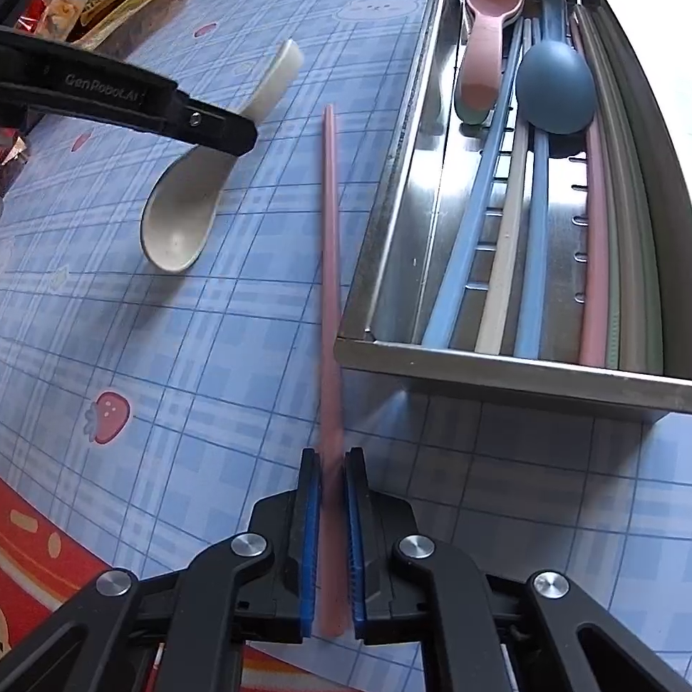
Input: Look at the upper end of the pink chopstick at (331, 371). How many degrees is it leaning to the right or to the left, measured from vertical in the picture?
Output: 0 deg
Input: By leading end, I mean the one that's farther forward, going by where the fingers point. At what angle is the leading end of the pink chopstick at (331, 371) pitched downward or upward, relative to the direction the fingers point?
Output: 51 deg up
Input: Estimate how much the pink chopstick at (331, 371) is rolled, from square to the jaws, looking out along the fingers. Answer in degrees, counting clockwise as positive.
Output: 0
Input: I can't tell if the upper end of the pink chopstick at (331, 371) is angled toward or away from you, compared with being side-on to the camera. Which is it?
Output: away
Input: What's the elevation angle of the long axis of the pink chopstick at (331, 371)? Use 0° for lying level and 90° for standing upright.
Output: 0 deg
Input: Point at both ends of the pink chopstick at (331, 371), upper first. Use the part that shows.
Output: (330, 104) and (332, 637)
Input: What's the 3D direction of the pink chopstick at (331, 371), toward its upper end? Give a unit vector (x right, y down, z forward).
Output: x=-0.02, y=-0.91, z=0.41
